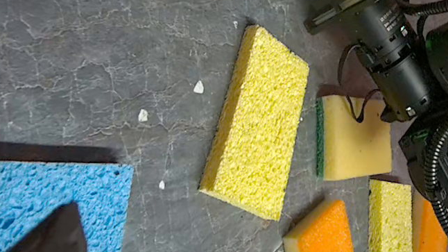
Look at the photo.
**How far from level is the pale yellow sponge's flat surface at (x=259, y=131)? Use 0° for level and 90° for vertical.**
1°.

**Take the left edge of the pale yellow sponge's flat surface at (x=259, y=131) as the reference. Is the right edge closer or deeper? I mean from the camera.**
Deeper.

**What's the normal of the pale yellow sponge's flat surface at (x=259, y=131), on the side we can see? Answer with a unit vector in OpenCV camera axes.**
(0.69, 0.00, -0.72)

